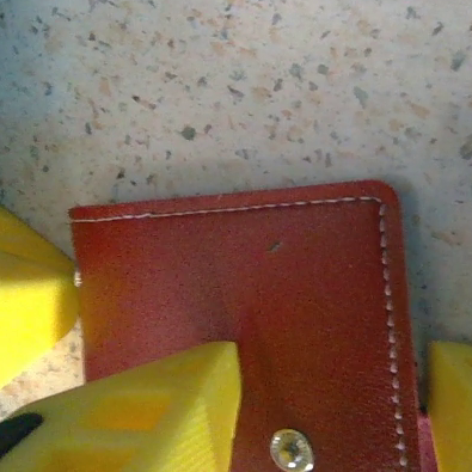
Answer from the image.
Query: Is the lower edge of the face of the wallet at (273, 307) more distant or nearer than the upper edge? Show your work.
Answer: Normal (right, down, forward): x=-0.48, y=0.16, z=-0.86
Result: More distant
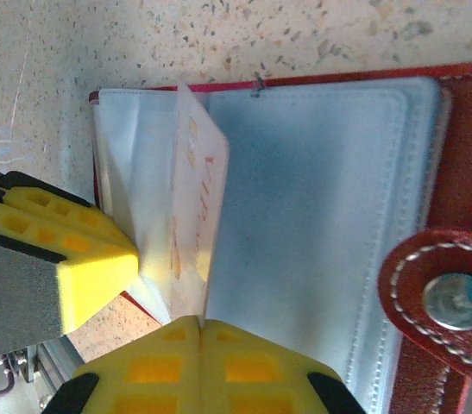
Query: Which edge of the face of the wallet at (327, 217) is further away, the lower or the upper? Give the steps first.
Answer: Normal (right, down, forward): x=-0.66, y=0.12, z=-0.74
Result: The lower edge
